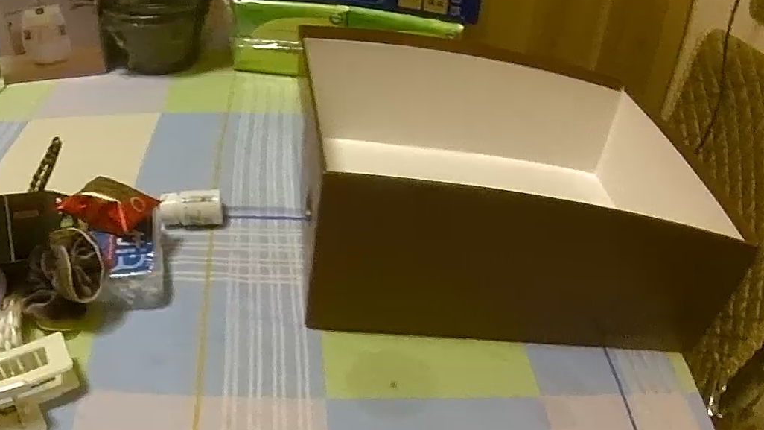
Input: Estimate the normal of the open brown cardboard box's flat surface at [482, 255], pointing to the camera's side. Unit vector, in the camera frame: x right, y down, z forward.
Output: x=0.13, y=0.61, z=-0.78
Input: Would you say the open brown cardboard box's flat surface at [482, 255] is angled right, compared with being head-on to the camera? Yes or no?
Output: yes
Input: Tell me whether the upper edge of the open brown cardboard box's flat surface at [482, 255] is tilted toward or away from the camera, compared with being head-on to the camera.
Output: toward the camera
